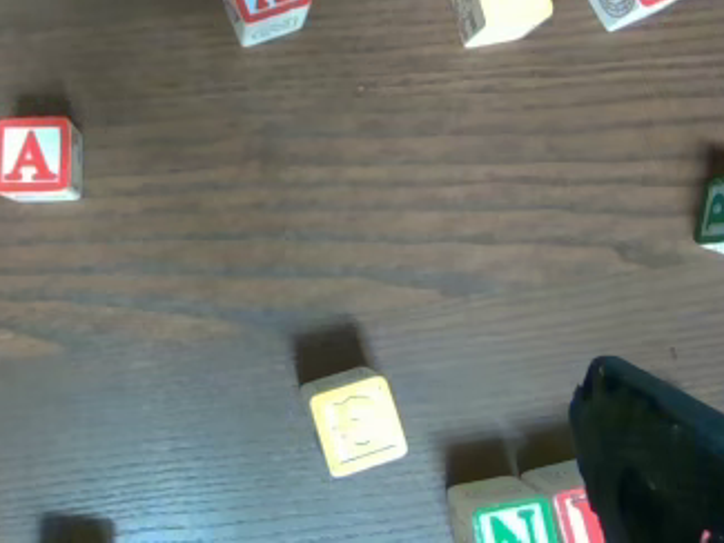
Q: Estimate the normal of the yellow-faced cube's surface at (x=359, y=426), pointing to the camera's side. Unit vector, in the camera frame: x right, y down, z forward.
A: (0.22, -0.01, -0.98)
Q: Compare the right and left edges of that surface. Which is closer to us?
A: Left
